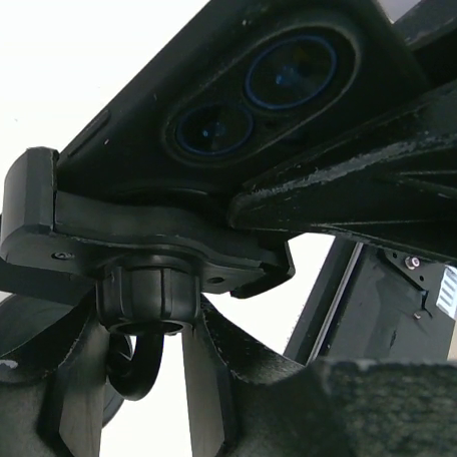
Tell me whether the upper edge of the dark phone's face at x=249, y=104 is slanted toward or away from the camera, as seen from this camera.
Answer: Toward the camera.
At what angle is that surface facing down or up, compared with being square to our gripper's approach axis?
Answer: Down by 10°.
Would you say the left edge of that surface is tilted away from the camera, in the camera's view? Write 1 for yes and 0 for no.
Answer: 0
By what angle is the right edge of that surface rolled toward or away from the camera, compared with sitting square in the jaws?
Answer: Toward the camera by 1°.
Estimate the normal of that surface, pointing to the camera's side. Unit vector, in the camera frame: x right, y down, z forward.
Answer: x=0.08, y=0.85, z=-0.52
